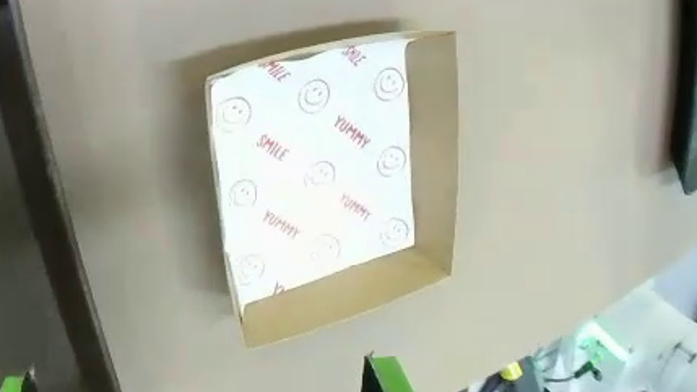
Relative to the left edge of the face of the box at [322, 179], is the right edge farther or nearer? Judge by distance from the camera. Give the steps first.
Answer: Normal (right, down, forward): x=0.51, y=0.37, z=-0.77
Result: farther
